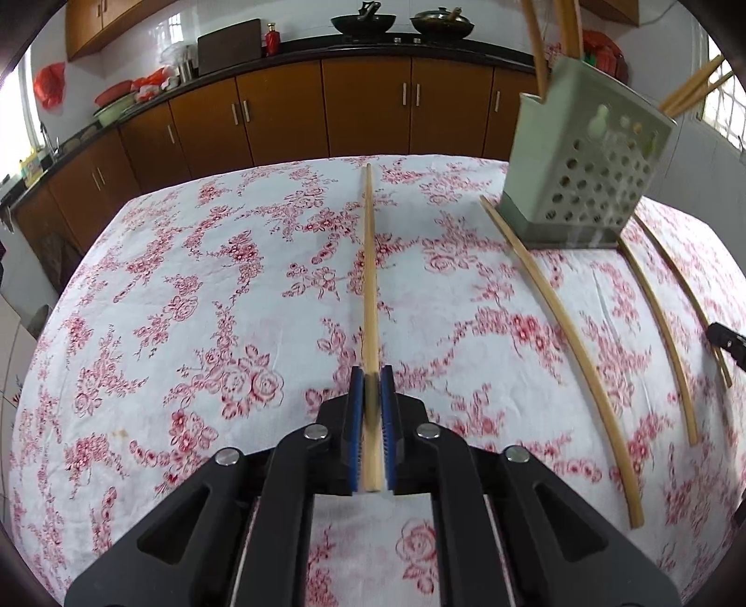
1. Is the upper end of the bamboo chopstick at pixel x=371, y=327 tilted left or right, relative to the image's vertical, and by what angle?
1° left
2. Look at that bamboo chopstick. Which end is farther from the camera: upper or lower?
Upper
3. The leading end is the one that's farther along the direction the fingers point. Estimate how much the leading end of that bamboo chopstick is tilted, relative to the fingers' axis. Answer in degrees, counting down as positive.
-36
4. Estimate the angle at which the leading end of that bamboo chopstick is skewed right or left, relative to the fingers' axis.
1° left
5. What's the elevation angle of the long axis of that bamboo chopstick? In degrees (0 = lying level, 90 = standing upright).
0°
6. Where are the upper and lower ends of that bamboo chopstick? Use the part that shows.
x=368, y=163 and x=373, y=491
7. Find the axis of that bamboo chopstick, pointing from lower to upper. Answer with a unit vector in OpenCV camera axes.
(-0.02, -0.78, 0.62)
